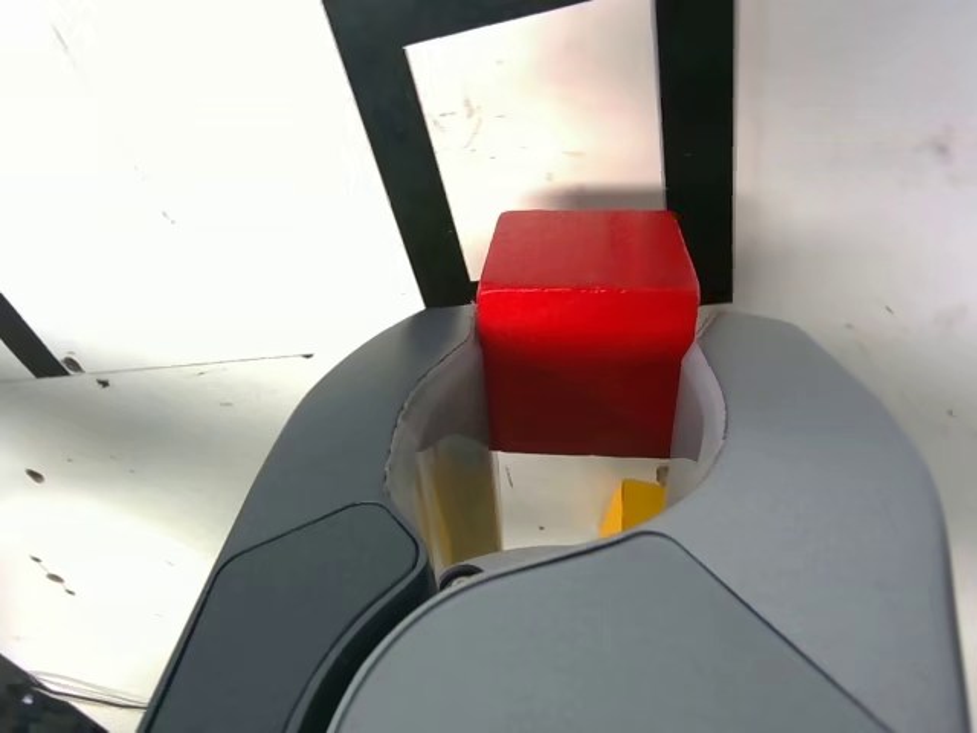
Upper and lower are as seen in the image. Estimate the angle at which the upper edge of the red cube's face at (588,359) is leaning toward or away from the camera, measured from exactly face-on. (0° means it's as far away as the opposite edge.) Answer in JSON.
{"direction": "toward", "degrees": 29}
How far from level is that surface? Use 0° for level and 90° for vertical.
8°
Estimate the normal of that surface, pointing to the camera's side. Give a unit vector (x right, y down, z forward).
[-0.15, 0.50, -0.85]
